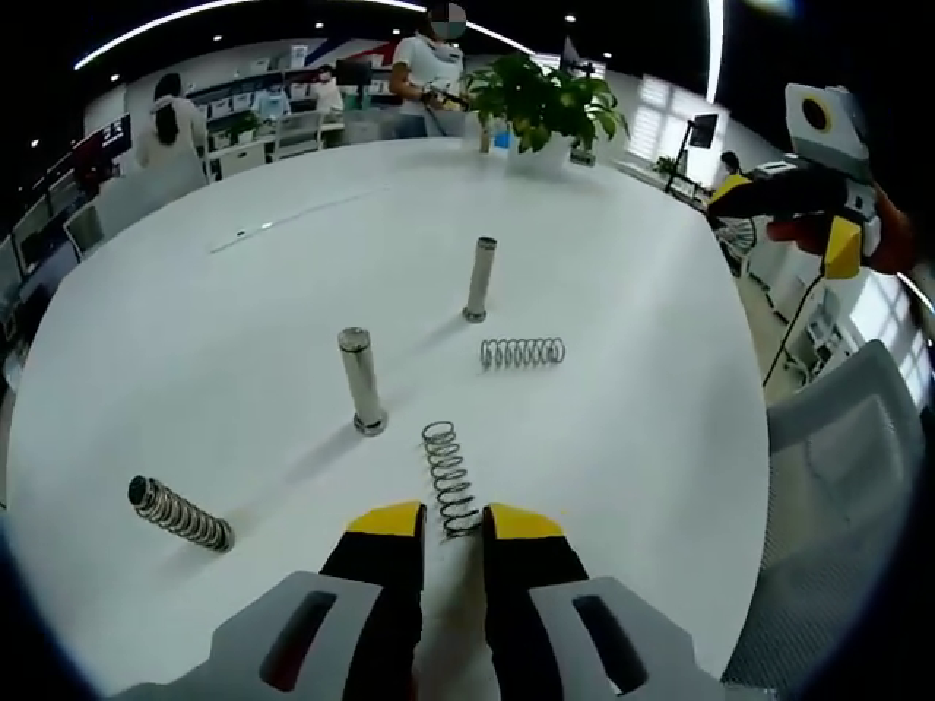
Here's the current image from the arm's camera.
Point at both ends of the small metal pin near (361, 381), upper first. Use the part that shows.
(353, 327) and (372, 436)
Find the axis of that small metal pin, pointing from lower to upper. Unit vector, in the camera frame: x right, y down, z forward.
[0.15, -0.70, -0.70]
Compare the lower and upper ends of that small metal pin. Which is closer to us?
Upper.
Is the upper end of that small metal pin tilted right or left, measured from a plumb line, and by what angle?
1 degree right.
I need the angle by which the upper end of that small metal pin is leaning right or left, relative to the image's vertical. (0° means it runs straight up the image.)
10 degrees left.
